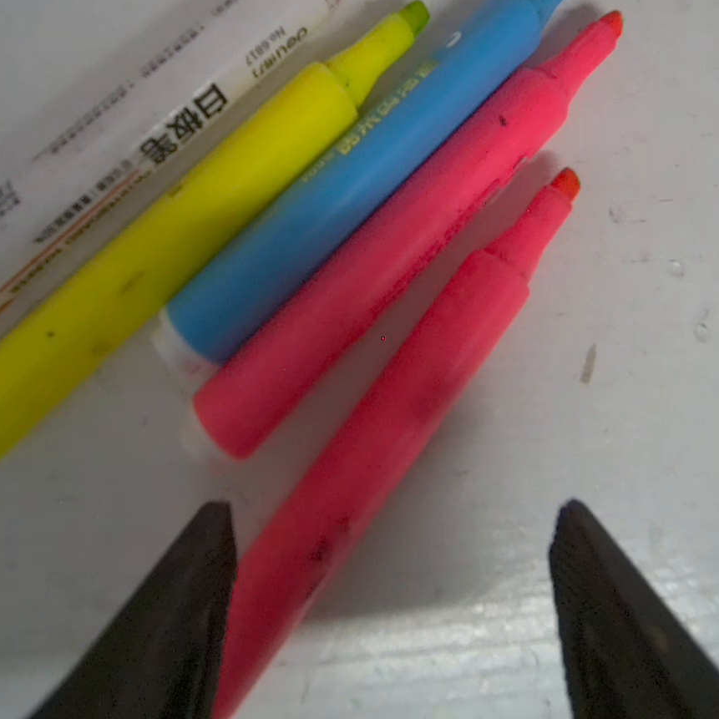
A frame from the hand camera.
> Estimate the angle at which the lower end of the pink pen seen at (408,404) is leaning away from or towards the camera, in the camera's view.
3 degrees away from the camera
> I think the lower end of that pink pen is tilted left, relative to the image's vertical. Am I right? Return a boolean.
true
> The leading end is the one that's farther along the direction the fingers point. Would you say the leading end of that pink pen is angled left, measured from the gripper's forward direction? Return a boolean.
false
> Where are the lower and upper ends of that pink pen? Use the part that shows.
(196,696) and (575,173)
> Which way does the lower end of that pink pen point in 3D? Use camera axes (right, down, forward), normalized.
(-0.64, 0.77, 0.05)
